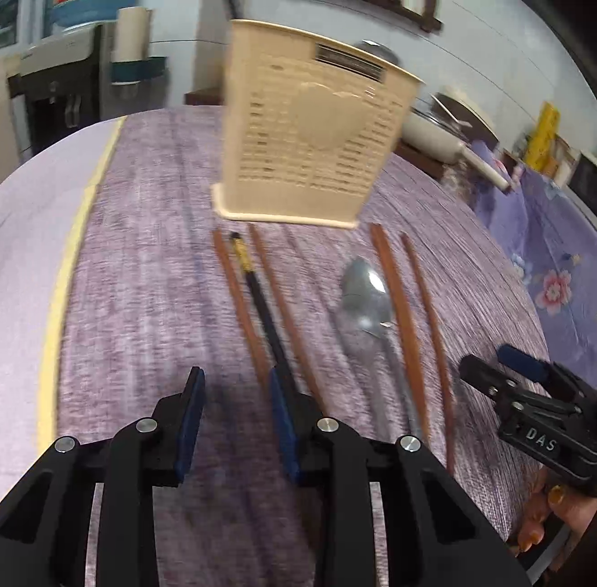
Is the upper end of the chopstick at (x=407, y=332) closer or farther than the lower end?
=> Farther
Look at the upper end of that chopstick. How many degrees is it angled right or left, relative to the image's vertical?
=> Left by 13°
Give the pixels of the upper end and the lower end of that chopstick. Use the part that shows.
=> (x=373, y=222) and (x=423, y=445)
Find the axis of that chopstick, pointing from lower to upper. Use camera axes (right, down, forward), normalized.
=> (0.00, -0.75, 0.67)
